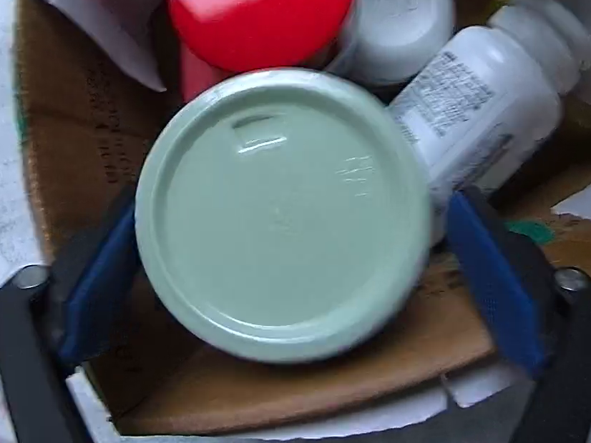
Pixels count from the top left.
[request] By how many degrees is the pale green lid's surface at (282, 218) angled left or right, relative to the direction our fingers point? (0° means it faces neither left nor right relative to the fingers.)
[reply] 6° left.
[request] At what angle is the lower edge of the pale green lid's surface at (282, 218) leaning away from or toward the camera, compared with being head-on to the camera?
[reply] 1° away.
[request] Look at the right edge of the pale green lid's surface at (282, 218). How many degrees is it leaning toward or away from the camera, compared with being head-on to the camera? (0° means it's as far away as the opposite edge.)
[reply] 7° toward.
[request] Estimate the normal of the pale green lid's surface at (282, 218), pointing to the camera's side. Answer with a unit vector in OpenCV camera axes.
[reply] (-0.10, 0.02, -1.00)
